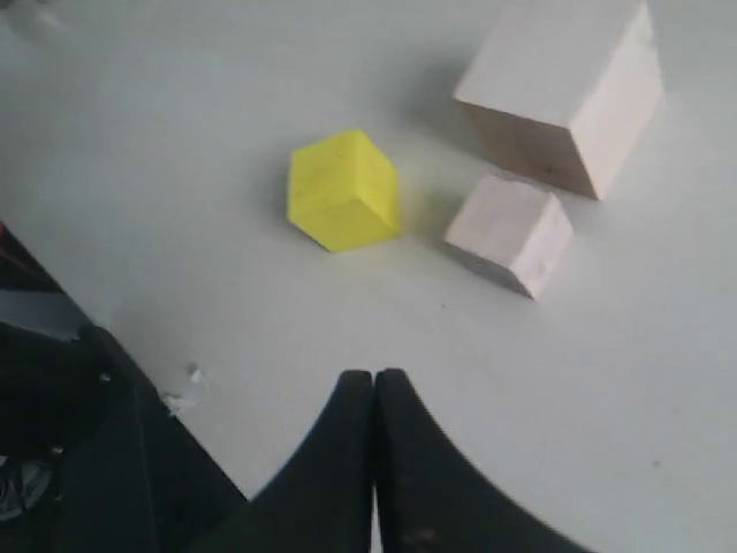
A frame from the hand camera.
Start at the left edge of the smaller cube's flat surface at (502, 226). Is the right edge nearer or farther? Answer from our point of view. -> Nearer
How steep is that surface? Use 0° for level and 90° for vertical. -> 1°
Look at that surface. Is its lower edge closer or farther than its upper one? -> Closer
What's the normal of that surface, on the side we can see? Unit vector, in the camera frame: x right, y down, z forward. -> [-0.51, -0.33, -0.79]
